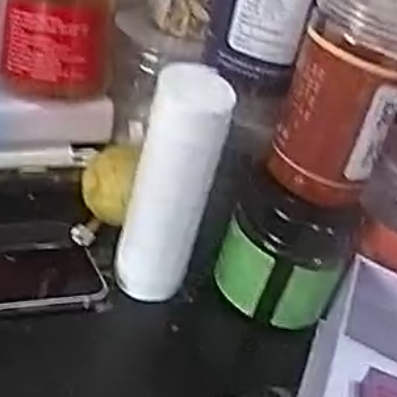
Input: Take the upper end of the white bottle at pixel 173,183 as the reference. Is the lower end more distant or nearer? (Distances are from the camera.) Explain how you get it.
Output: Ends: lower 141,300; upper 202,65
Axis, upper to lower (right, down, forward): [-0.26, 0.82, 0.51]
Result: more distant
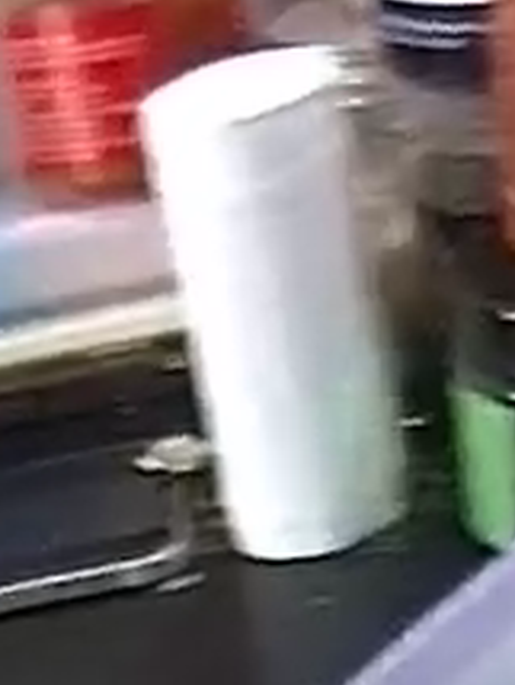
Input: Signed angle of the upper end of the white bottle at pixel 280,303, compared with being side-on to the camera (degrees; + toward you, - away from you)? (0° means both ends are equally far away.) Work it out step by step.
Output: Ends: upper 232,55; lower 326,555
Axis, lower to upper (right, down, forward): [-0.16, -0.88, -0.45]
Result: 26
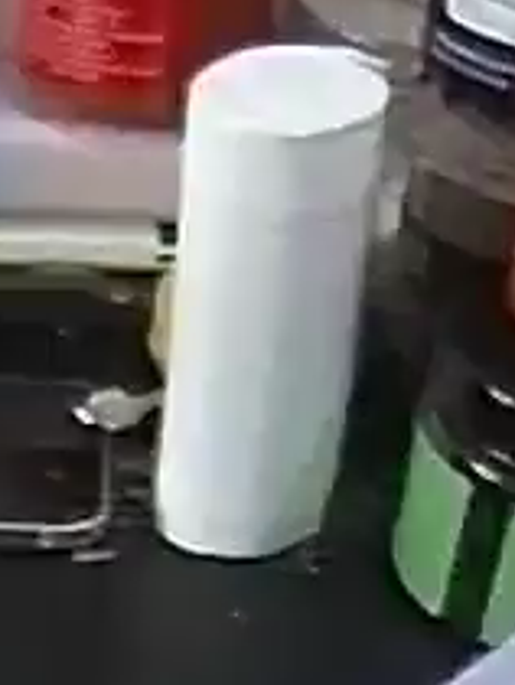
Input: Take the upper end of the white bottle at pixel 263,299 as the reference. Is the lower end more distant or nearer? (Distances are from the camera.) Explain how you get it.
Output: Ends: lower 238,560; upper 286,41
Axis, upper to lower (right, down, forward): [-0.09, 0.84, 0.54]
Result: more distant
